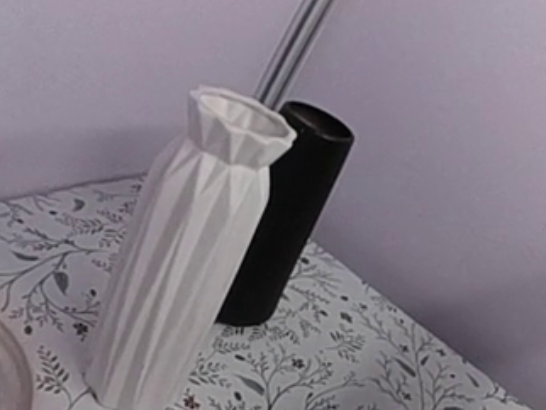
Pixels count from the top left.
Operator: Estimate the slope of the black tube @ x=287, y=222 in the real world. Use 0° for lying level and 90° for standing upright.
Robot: 87°
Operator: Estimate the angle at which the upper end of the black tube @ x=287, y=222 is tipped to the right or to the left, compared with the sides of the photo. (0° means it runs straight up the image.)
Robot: Right by 24°
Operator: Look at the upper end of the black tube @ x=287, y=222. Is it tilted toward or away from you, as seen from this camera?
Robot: Toward
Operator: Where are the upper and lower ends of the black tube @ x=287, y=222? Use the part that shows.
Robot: x=336, y=116 and x=240, y=330
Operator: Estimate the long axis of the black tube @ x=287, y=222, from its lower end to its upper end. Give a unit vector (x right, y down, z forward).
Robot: [0.37, -0.84, -0.39]
